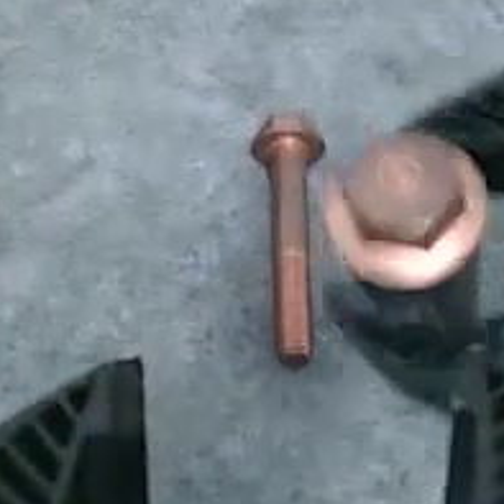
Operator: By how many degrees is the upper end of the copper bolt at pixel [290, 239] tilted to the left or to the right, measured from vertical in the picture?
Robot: Left by 2 degrees.
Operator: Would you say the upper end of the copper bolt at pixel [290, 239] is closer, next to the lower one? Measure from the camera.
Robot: No.
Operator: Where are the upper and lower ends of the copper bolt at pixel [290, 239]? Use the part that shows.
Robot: [287, 113] and [294, 367]
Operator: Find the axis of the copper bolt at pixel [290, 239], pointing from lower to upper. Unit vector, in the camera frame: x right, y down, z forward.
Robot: x=0.00, y=-0.85, z=0.53
